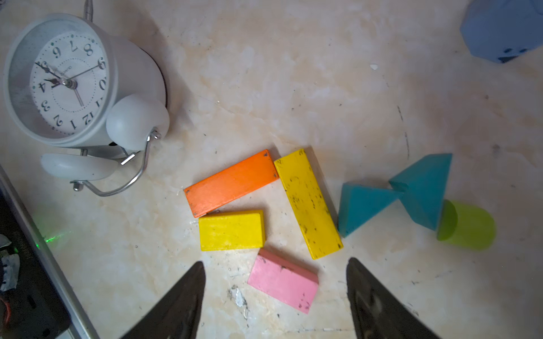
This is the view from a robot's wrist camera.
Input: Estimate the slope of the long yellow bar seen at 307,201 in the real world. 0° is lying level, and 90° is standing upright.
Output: 1 degree.
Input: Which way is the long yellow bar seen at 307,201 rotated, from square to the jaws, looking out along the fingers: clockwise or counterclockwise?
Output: CCW.
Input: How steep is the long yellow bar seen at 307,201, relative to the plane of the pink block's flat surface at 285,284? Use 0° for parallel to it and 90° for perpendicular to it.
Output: 1 degree.
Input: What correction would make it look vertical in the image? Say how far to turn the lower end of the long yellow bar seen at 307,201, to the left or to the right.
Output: Turn it left by 21 degrees.
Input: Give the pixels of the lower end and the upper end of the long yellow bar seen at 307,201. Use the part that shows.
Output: 328,255 and 288,154
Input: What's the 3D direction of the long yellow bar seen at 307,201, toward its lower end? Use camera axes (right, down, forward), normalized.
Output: x=0.38, y=0.92, z=-0.07
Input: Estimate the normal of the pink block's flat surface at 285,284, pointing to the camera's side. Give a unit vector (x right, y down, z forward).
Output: x=-0.11, y=0.00, z=-0.99
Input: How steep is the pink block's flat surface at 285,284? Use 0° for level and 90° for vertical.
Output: 1 degree.
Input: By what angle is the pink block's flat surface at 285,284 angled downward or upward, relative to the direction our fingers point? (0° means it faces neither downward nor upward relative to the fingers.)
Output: Up by 27 degrees.
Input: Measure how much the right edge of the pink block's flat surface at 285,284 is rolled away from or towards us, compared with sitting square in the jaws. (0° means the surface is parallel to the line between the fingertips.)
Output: Towards by 6 degrees.
